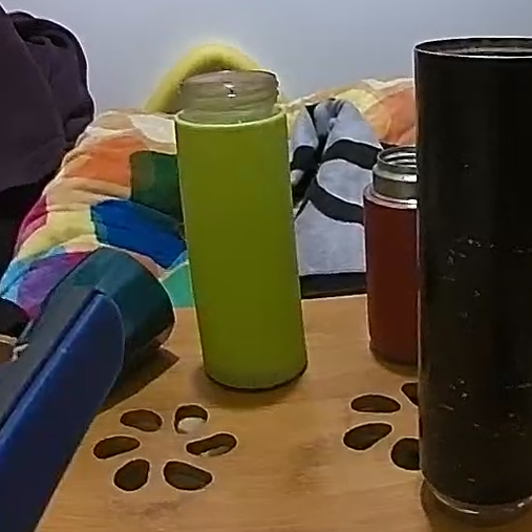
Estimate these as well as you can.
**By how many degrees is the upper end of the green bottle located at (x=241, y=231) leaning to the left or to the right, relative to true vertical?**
To the left by 1°

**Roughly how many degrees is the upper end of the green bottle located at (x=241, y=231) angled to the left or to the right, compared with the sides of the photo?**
To the left by 7°

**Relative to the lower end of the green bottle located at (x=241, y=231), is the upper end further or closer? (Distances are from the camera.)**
Closer

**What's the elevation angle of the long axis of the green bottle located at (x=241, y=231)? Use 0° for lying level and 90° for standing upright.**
89°

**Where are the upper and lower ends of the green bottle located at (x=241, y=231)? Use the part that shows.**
(x=225, y=72) and (x=263, y=389)

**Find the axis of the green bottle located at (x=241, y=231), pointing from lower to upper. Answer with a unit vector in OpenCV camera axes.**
(-0.09, -0.90, -0.42)

